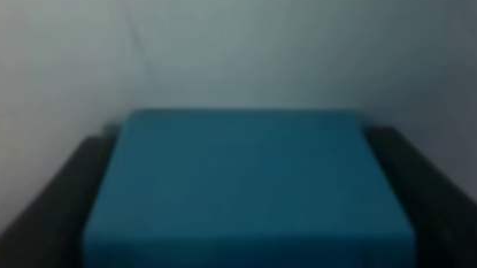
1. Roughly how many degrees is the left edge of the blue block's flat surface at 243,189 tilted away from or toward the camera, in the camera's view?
3 degrees toward the camera
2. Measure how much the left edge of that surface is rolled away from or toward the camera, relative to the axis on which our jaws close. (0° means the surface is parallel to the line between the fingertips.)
0 degrees
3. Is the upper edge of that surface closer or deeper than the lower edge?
Deeper
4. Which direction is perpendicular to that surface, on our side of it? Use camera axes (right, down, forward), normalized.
(0.03, -0.84, -0.54)
